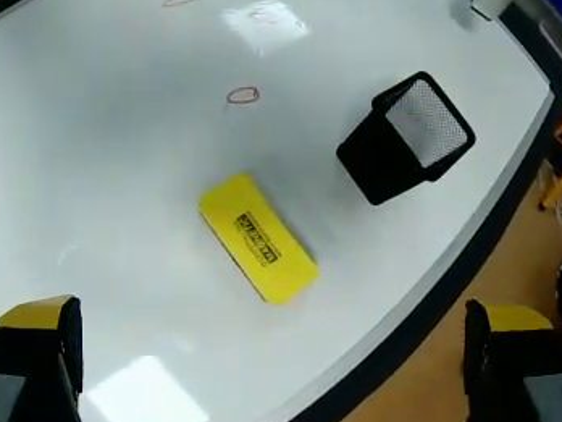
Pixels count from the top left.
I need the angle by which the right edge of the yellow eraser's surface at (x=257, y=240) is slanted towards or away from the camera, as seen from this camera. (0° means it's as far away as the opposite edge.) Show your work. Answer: Normal (right, down, forward): x=0.18, y=-0.22, z=-0.96
Result: away from the camera by 7°
